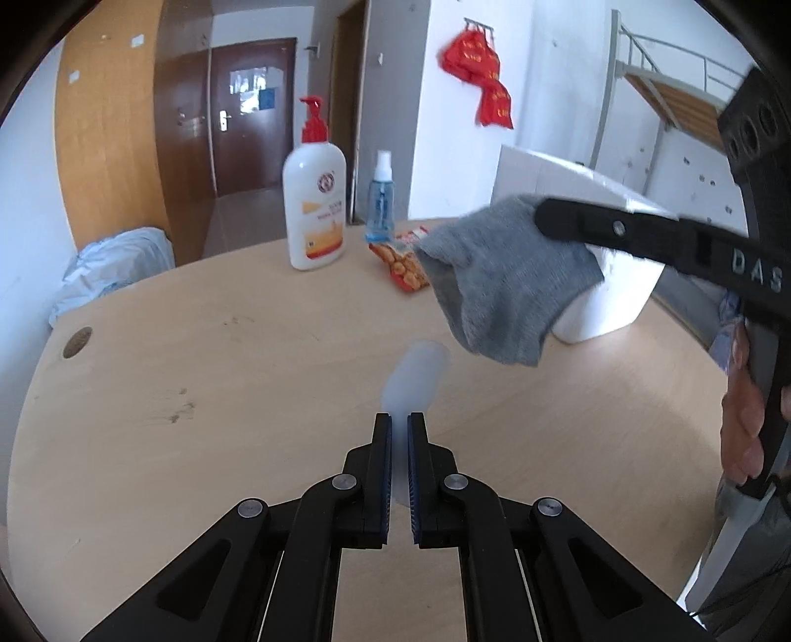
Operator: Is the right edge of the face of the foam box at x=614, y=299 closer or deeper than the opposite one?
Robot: deeper
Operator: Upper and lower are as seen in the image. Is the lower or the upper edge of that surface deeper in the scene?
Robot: lower
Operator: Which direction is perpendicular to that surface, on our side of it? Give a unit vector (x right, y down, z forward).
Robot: (0.34, 0.63, -0.70)
